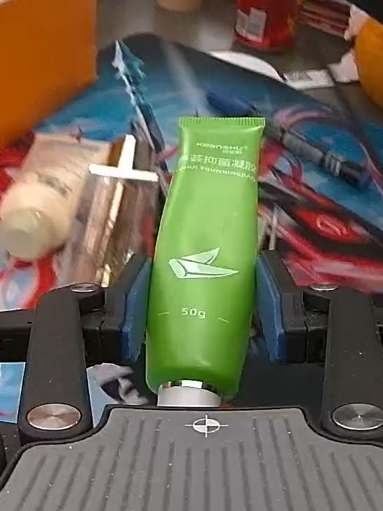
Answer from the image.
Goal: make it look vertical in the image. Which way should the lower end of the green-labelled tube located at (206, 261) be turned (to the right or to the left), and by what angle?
turn it to the right by 6°

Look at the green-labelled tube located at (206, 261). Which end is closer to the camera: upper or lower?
the lower end

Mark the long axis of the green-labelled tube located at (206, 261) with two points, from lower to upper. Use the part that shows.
(190, 408) and (222, 113)

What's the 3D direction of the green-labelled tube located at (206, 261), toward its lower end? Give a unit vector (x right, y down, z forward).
[-0.11, 0.82, -0.57]

